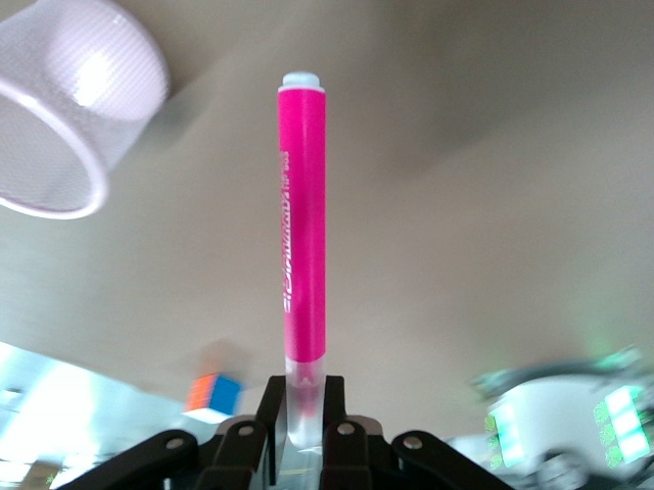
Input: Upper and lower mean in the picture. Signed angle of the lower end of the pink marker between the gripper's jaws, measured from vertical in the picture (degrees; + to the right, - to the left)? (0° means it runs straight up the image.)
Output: 1
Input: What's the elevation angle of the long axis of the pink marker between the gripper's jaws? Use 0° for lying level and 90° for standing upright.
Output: 33 degrees
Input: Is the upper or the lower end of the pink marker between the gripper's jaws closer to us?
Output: The upper end
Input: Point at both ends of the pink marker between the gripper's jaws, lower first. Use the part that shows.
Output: column 307, row 447 and column 299, row 72
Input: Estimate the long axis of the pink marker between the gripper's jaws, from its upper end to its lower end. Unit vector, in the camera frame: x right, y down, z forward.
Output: (0.00, 0.95, 0.31)
